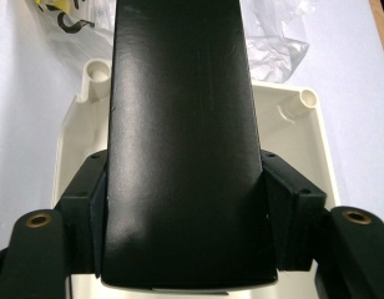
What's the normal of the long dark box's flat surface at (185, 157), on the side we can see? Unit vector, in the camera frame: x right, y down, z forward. x=0.12, y=-0.27, z=-0.96
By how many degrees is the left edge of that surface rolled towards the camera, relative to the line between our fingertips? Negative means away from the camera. 0
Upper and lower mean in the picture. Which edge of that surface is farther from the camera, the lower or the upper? the upper edge
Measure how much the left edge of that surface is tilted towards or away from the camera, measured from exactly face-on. 6° towards the camera
